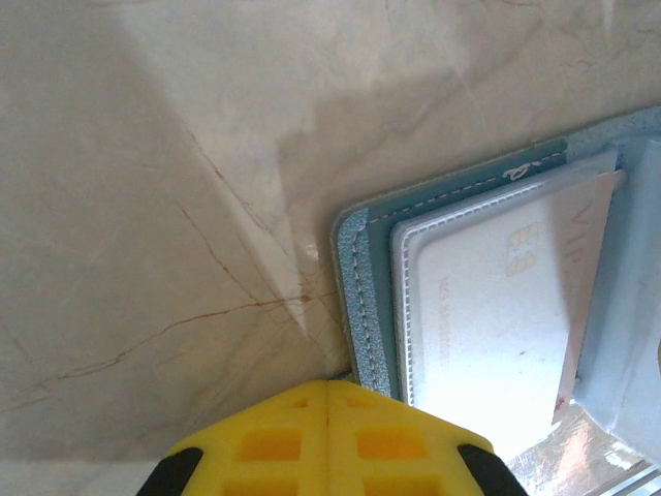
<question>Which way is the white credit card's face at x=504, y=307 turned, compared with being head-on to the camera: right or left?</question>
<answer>right</answer>
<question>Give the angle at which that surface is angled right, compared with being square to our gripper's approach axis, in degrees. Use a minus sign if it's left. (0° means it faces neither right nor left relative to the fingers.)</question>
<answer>24</answer>
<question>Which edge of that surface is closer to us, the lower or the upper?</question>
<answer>upper</answer>
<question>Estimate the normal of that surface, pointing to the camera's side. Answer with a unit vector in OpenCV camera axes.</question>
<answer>(0.42, 0.39, -0.82)</answer>
